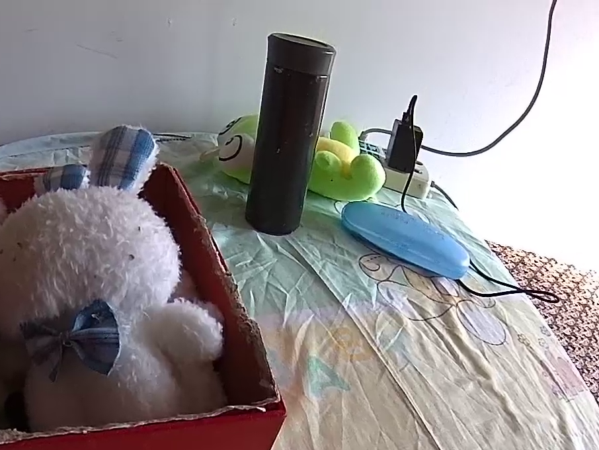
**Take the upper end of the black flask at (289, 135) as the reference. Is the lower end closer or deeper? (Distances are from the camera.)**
Deeper

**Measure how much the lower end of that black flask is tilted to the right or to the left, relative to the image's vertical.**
Left by 10 degrees

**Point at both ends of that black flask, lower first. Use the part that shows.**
(269, 234) and (305, 36)

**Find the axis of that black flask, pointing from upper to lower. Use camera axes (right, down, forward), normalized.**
[-0.23, 0.85, 0.48]

